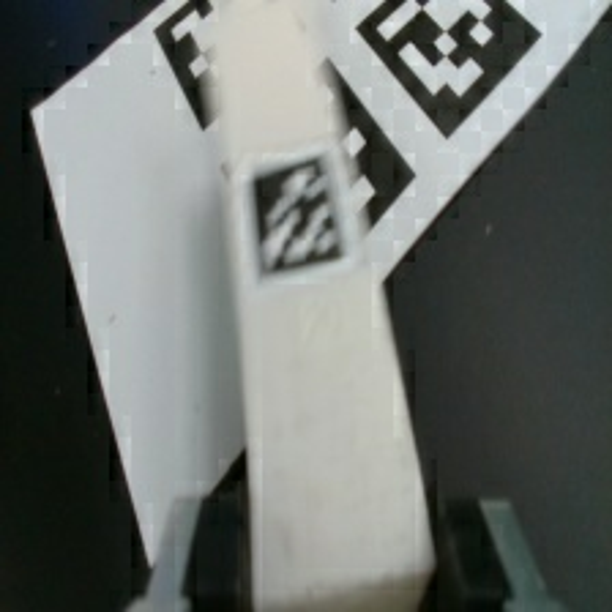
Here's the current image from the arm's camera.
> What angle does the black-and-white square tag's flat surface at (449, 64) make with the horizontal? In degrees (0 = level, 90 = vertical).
0°
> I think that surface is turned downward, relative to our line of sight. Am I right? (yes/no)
no
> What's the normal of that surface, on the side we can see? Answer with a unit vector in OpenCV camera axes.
x=-0.13, y=-0.58, z=-0.81
